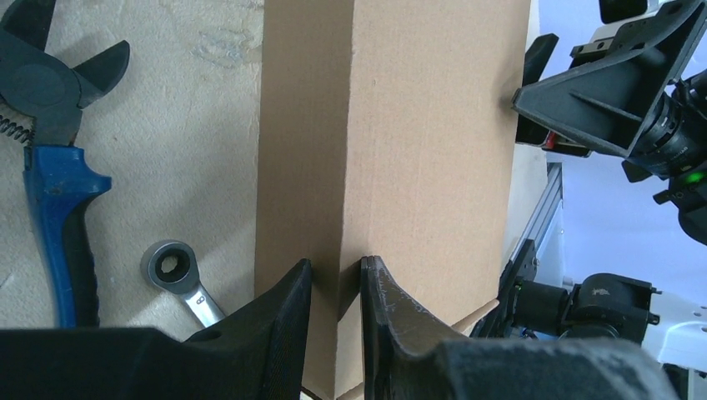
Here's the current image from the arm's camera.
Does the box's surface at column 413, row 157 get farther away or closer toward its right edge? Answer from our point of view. farther away
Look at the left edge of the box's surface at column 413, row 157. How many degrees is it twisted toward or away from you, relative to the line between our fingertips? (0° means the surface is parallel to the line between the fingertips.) 47 degrees toward me
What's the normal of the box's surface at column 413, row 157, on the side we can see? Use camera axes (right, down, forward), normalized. [0.73, 0.10, -0.67]
